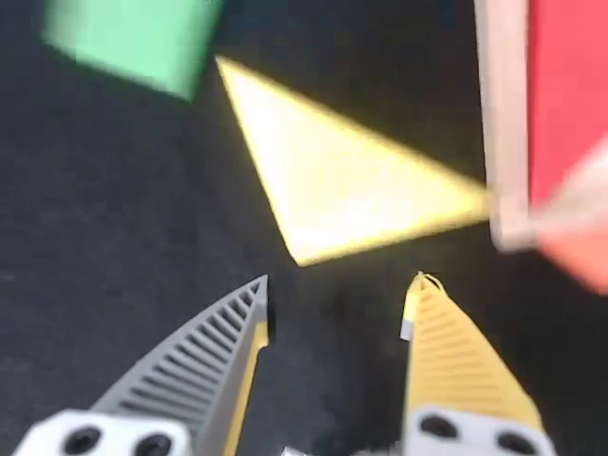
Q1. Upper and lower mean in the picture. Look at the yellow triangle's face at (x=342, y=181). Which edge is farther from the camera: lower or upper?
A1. Lower

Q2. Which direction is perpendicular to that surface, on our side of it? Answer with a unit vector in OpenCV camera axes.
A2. [0.01, 0.43, -0.90]

